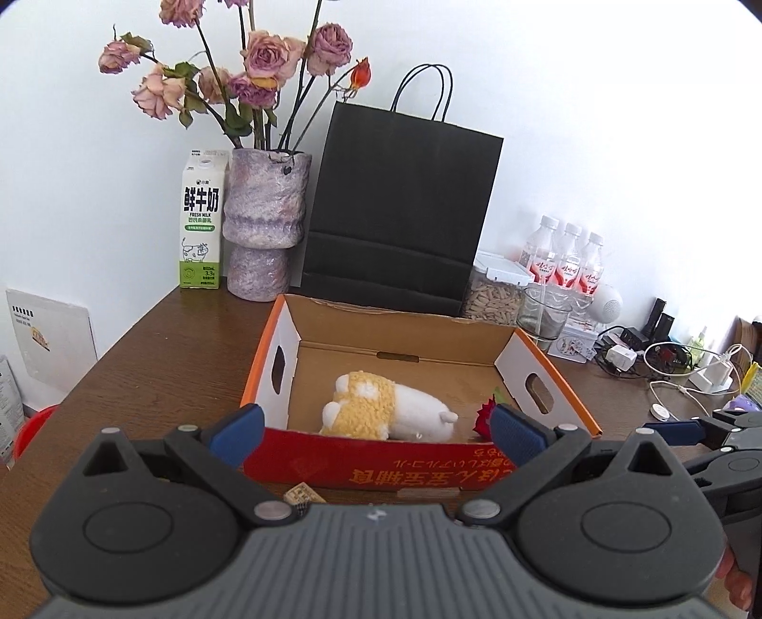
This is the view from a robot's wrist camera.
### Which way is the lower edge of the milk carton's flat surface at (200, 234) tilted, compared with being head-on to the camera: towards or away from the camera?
Away

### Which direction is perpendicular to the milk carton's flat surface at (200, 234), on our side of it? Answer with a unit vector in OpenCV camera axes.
[0.28, 0.43, -0.86]

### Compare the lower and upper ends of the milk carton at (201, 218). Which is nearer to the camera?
Upper

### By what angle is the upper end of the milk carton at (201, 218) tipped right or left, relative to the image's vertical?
Right by 3 degrees

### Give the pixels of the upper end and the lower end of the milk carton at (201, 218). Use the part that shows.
(207, 149) and (200, 288)

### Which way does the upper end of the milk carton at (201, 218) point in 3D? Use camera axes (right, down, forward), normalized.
[0.18, -0.91, -0.38]

